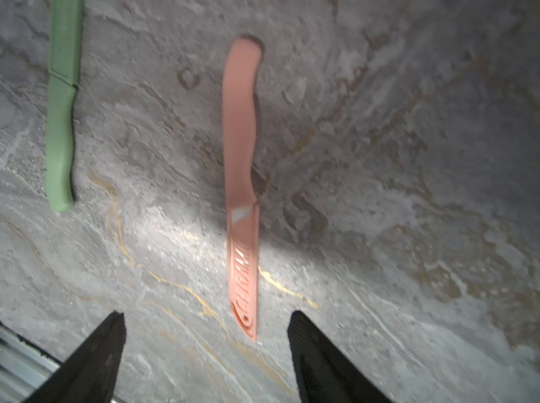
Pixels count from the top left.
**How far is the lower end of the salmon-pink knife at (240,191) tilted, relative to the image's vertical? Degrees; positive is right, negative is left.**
1

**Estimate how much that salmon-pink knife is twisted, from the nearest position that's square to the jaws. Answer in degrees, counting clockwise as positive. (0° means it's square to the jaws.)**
-3

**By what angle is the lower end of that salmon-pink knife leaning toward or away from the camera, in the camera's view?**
10 degrees away

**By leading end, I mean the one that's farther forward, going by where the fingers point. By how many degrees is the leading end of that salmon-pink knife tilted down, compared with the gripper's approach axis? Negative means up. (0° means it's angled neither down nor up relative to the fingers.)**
-72

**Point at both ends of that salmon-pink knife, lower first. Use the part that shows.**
(243,340) and (237,38)

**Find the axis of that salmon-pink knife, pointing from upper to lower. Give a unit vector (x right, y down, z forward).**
(0.00, 0.99, 0.16)

